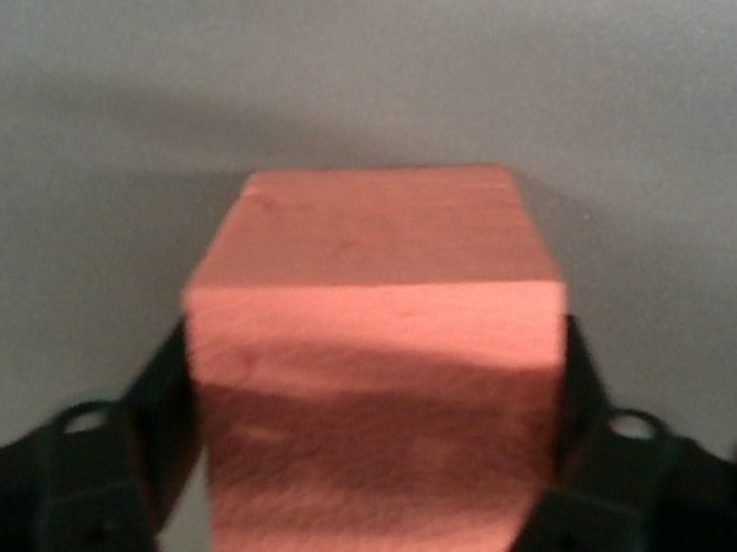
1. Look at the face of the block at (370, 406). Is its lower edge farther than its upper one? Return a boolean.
true
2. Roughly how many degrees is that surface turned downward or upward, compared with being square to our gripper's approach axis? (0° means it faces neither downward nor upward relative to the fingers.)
6 deg downward
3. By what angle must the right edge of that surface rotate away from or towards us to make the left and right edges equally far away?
turn it 1 deg away from us
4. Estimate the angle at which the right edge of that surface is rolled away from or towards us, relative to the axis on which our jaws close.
3 deg away from us
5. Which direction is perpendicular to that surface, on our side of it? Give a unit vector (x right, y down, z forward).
[-0.03, 0.42, -0.91]
